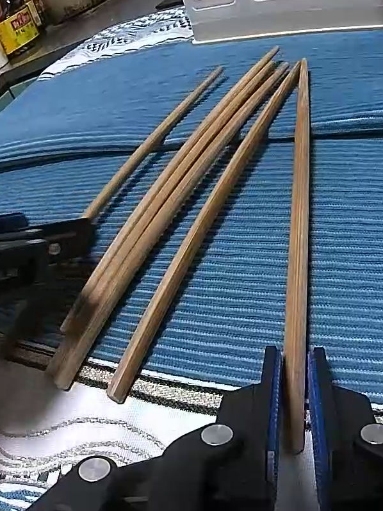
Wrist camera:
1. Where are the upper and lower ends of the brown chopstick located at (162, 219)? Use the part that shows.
(286, 65) and (56, 385)
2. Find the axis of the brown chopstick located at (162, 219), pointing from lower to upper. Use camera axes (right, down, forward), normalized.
(0.50, -0.78, 0.38)
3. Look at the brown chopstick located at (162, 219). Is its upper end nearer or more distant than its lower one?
More distant
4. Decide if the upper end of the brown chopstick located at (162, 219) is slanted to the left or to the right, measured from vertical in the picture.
Right
